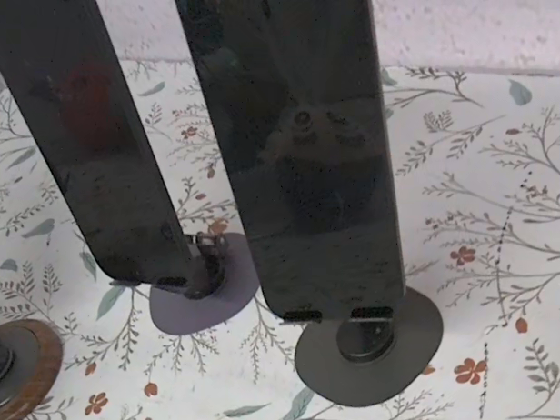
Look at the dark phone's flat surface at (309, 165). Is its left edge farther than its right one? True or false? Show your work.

Normal (right, down, forward): x=-0.33, y=0.45, z=-0.83
Result: true

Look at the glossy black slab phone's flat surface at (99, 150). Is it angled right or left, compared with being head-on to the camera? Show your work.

Normal (right, down, forward): x=-0.43, y=0.50, z=-0.75
Result: left

